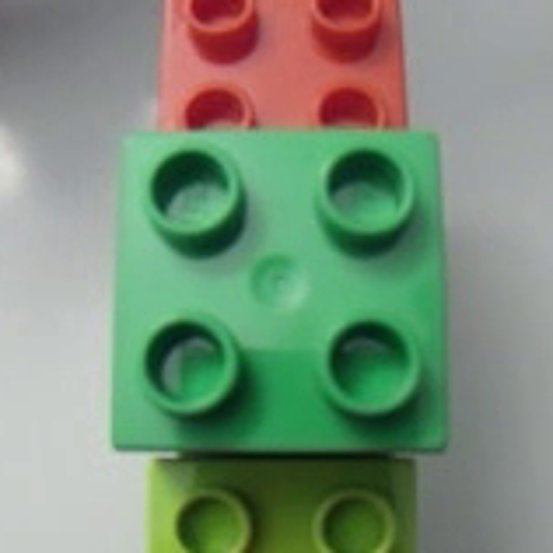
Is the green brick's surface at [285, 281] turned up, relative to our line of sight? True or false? True
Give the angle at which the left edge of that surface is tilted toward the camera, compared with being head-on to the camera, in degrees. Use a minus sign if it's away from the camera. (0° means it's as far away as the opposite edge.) -1
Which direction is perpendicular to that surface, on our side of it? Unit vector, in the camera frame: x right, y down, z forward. x=-0.03, y=-0.24, z=-0.97
